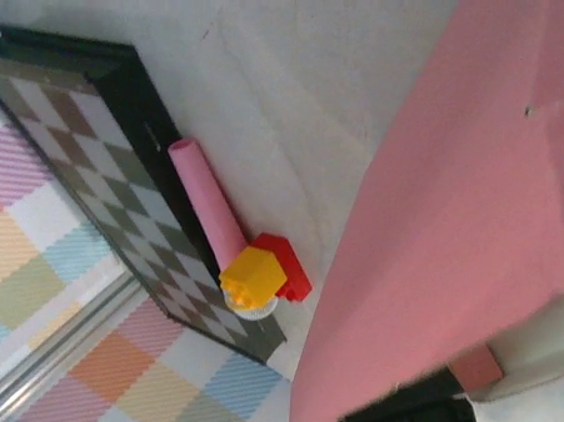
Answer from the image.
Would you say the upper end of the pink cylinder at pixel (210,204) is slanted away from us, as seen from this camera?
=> No
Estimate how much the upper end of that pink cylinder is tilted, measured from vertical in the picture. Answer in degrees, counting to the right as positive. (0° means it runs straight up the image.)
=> -25
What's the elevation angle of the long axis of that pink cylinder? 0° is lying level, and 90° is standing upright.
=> 8°
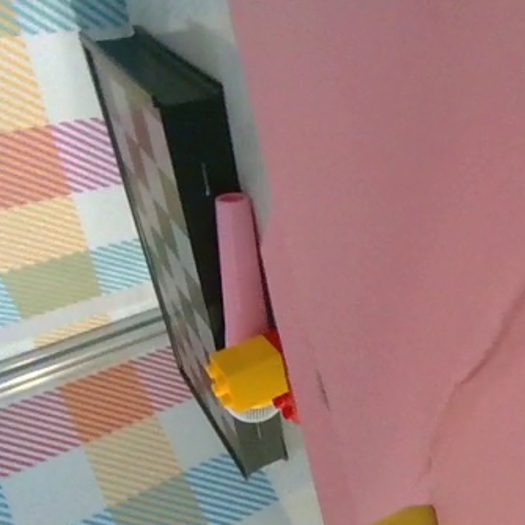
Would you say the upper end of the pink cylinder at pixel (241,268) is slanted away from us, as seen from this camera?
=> No
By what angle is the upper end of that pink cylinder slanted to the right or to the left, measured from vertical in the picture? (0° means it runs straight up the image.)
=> 6° left
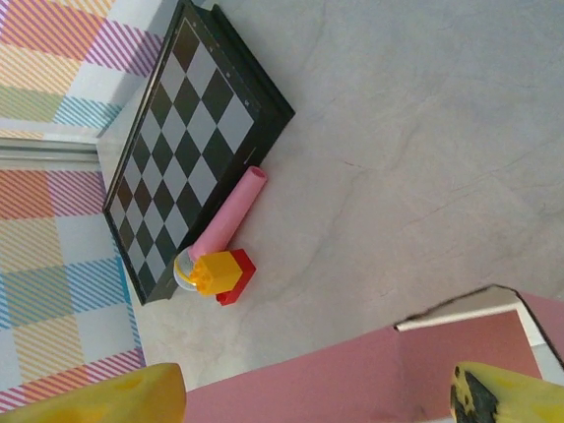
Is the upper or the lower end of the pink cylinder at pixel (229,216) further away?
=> Lower
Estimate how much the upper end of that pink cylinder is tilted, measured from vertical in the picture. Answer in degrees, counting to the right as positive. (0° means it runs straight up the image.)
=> 35
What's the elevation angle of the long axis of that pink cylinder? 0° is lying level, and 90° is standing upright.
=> 9°
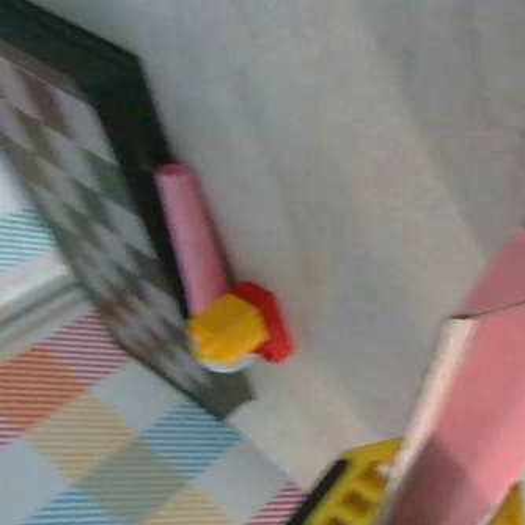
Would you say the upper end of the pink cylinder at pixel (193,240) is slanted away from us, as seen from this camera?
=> No
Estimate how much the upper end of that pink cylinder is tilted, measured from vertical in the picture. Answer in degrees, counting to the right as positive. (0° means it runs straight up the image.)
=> -15
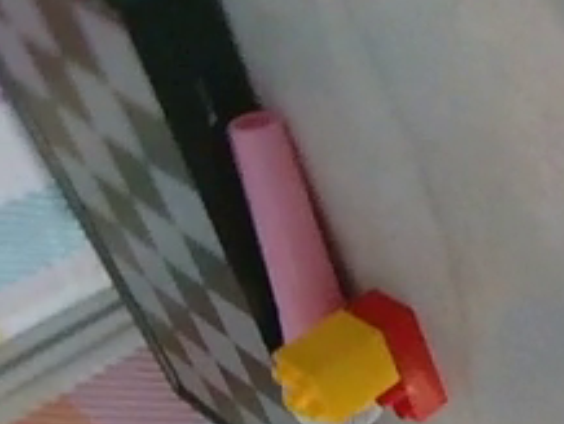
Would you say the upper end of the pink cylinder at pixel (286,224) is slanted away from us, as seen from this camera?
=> No
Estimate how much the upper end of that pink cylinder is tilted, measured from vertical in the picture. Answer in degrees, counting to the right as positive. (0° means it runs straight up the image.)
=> -17
